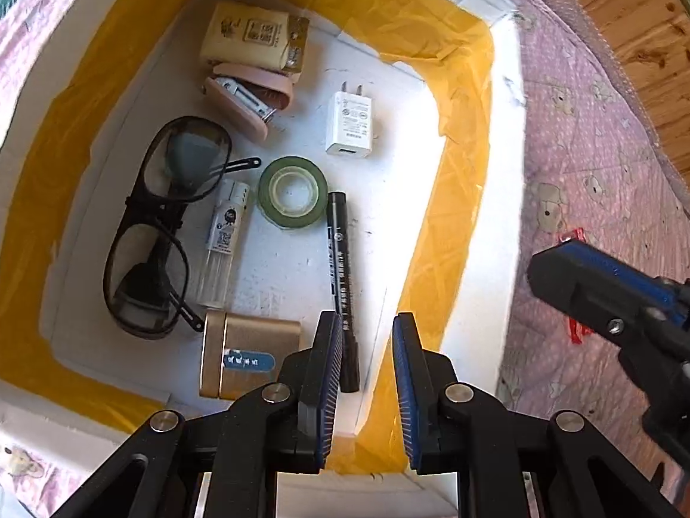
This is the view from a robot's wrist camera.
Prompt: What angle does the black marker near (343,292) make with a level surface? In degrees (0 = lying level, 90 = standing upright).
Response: 1 degree

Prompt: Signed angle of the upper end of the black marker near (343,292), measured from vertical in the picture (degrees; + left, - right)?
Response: 6

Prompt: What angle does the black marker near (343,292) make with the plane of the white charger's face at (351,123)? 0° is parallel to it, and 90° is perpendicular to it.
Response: 1 degree

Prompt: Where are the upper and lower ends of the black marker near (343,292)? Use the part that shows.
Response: (332,191) and (354,393)

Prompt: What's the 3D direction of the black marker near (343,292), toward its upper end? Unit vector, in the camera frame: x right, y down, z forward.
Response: (-0.10, -0.99, 0.04)

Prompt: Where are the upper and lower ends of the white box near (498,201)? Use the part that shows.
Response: (508,12) and (464,388)

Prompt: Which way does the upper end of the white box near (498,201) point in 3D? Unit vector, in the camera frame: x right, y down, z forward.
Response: (0.25, -0.95, 0.17)

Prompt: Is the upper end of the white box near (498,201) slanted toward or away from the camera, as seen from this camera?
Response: away

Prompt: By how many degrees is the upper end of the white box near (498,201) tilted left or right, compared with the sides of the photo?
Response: right by 7 degrees

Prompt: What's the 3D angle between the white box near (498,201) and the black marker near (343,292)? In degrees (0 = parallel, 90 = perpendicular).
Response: 22 degrees

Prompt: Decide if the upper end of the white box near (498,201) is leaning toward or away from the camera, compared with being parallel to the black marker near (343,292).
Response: away

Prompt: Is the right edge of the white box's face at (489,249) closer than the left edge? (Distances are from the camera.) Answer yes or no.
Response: yes

